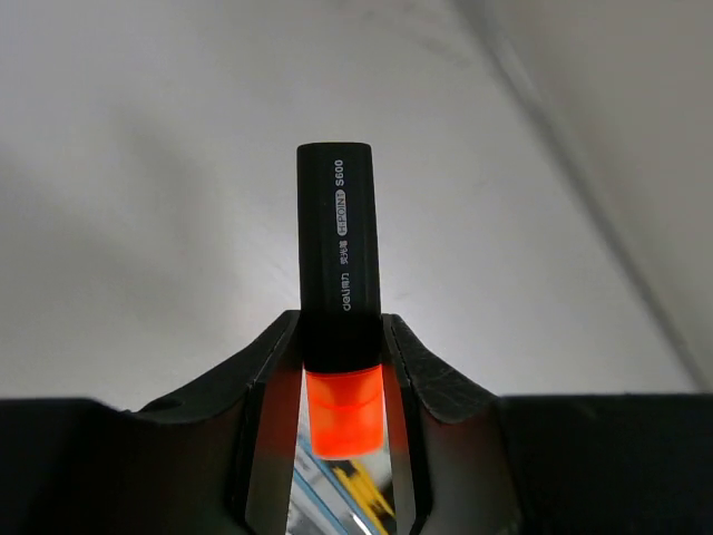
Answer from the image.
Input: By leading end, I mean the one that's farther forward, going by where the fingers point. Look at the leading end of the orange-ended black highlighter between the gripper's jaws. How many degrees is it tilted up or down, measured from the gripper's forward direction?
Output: Up by 47°.
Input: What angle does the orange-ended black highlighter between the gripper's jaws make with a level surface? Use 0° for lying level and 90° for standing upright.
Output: 2°.
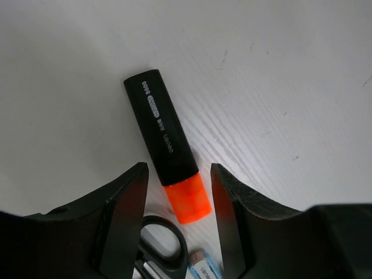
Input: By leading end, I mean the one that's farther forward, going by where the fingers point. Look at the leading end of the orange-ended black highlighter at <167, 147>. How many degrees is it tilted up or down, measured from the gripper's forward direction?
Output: Up by 50°.
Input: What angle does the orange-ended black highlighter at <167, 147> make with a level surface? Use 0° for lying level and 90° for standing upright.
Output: 3°.
